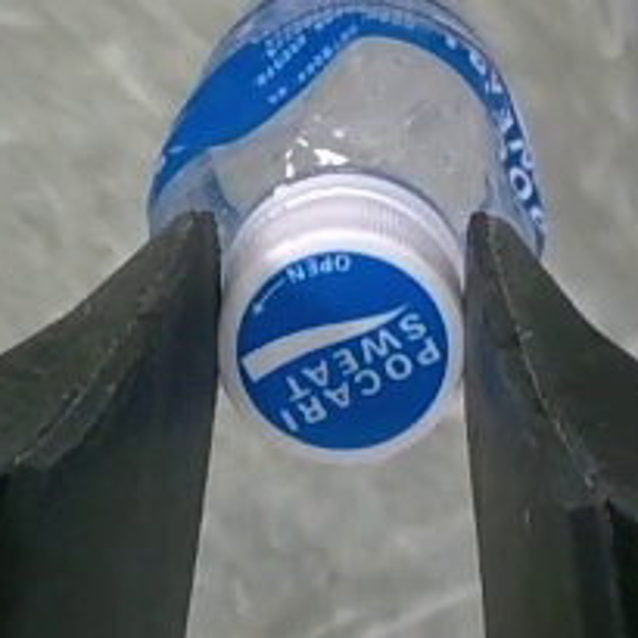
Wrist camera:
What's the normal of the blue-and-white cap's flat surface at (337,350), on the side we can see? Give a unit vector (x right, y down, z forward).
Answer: [-0.05, 0.51, -0.86]
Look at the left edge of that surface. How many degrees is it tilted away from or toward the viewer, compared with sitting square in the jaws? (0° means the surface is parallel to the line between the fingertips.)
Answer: 0 degrees
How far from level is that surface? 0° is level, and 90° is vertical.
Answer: 16 degrees
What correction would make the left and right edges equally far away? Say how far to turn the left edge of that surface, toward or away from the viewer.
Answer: turn it toward the viewer by 3 degrees
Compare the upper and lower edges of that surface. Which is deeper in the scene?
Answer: the lower edge
